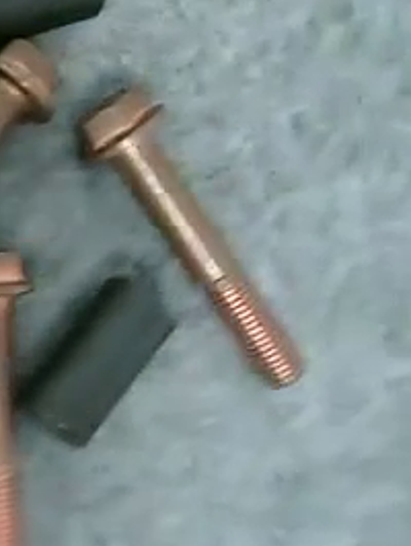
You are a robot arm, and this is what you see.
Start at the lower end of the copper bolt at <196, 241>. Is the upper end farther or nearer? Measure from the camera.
Nearer.
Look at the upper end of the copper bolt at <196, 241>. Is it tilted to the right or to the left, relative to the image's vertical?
Left.
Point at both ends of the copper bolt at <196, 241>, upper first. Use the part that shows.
<101, 105> and <294, 382>
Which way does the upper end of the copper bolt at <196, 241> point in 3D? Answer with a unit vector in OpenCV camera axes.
[-0.52, -0.79, -0.31]
